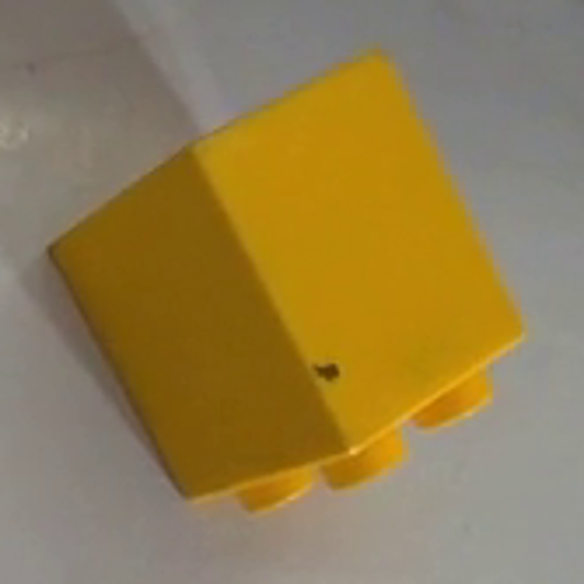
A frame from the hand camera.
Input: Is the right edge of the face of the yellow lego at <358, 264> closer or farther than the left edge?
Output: farther
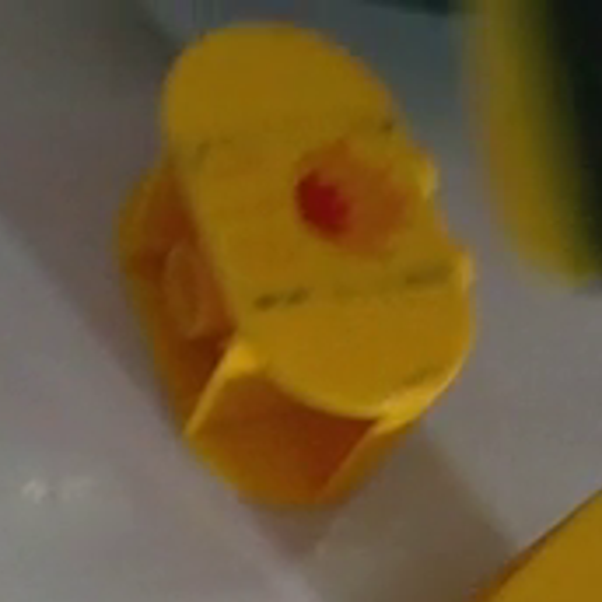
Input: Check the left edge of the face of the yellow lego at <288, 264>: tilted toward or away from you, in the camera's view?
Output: toward
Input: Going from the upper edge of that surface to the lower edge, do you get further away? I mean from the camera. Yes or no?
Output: no
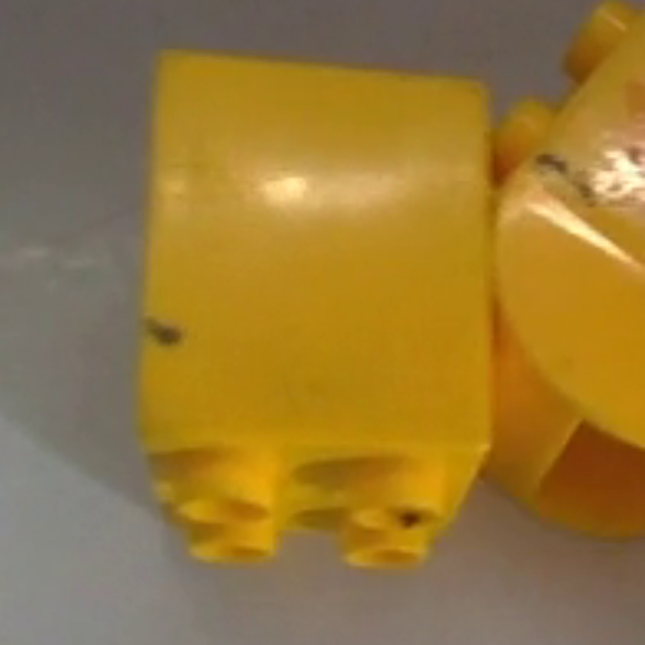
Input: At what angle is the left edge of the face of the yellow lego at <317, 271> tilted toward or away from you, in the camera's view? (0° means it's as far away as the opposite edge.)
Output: toward by 2°
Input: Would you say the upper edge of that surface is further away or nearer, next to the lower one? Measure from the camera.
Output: further away
